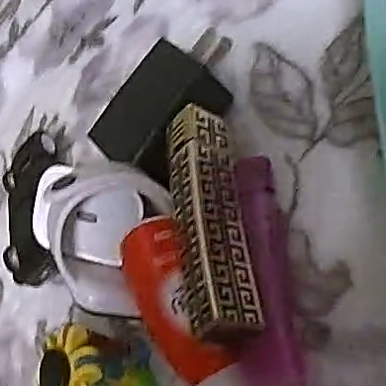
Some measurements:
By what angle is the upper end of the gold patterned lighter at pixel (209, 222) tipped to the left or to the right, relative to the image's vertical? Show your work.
Ends: upper (194, 104); lower (235, 340)
Result: 10 degrees left
